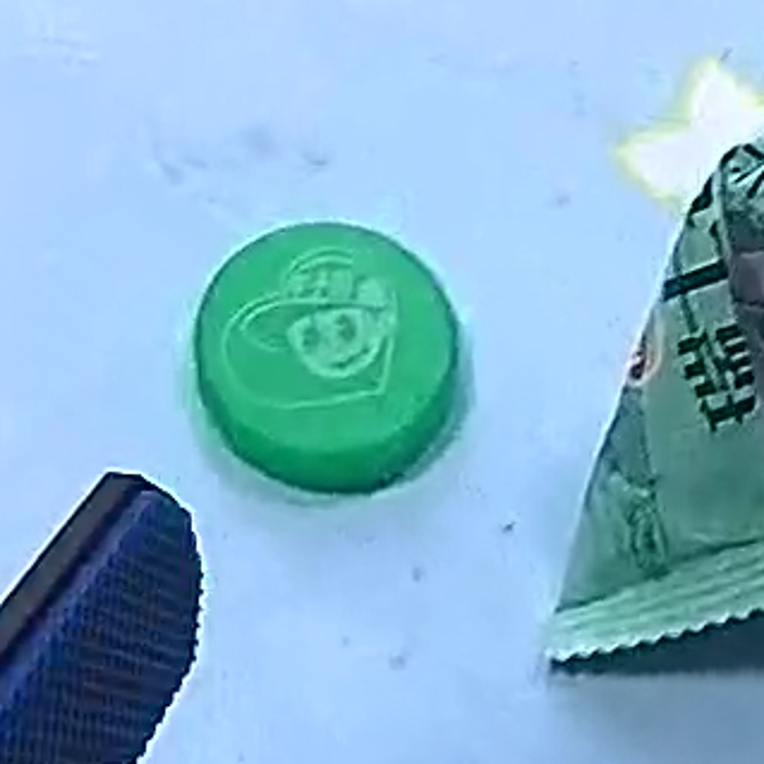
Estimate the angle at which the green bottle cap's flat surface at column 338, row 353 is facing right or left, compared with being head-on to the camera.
0°
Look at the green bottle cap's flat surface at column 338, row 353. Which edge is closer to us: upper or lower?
the lower edge
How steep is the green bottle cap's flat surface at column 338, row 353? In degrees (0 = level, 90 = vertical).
1°
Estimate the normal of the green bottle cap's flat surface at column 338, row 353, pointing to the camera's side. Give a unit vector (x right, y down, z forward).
(0.02, -0.41, -0.91)
